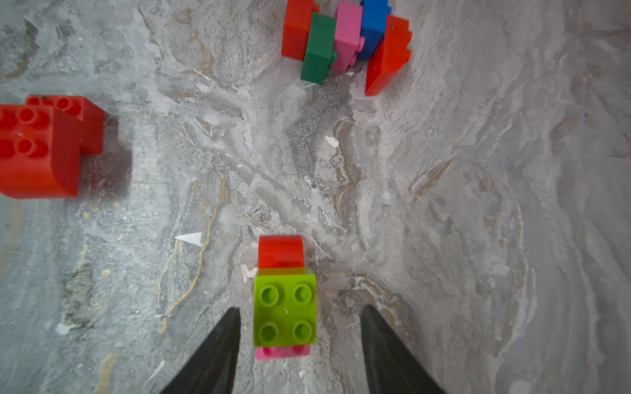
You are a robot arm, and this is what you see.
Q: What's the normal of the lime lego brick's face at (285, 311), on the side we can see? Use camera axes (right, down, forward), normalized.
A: [0.20, -0.12, -0.97]
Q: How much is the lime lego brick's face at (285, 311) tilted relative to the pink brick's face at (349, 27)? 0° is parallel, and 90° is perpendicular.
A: 4 degrees.
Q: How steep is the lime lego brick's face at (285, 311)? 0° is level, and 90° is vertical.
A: 1 degree.
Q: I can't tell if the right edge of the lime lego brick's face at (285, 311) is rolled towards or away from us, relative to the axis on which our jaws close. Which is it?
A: Away from us.
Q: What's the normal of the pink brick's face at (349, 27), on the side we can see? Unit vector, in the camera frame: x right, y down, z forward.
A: [0.17, -0.06, -0.98]
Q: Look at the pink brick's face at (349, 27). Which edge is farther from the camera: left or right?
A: The right edge.
